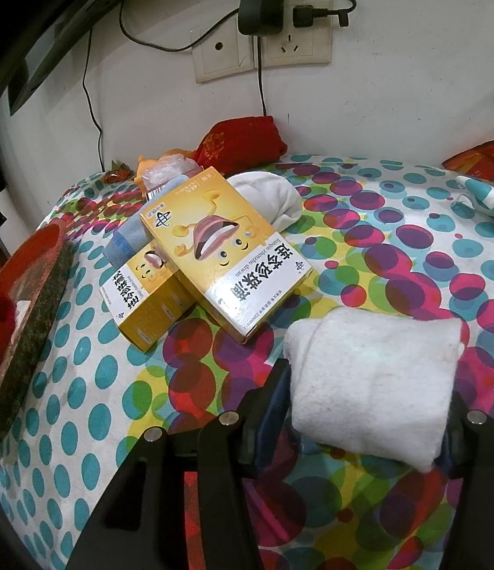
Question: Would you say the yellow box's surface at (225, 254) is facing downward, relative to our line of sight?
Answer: no

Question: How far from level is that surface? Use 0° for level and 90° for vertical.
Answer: 33 degrees

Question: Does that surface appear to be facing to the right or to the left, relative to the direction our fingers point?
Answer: right

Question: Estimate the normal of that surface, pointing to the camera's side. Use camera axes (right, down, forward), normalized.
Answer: [0.11, -0.32, -0.94]

